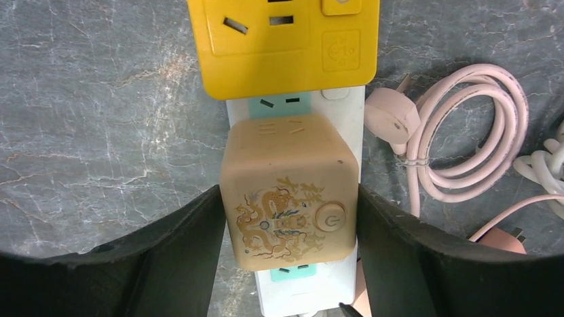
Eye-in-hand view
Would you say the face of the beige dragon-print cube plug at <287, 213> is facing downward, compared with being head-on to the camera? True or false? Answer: True.
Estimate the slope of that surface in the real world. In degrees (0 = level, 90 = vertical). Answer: 3 deg.
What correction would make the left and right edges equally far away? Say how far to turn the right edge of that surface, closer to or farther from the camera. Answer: Turn it 6 deg closer to the camera.
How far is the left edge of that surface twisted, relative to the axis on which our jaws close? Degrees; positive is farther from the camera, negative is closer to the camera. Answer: -5
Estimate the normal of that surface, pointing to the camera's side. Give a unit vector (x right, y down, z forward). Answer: [0.07, 0.43, -0.90]
